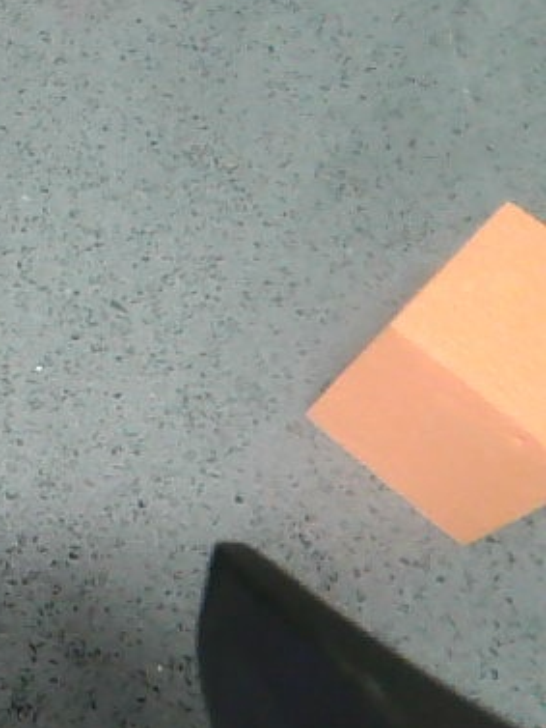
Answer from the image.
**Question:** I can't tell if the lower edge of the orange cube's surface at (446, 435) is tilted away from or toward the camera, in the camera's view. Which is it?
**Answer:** Away.

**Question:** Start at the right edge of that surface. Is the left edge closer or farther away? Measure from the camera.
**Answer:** Farther away.

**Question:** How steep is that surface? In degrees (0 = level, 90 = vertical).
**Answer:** 90°.

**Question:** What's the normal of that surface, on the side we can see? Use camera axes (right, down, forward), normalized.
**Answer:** (-0.56, 0.62, -0.55)

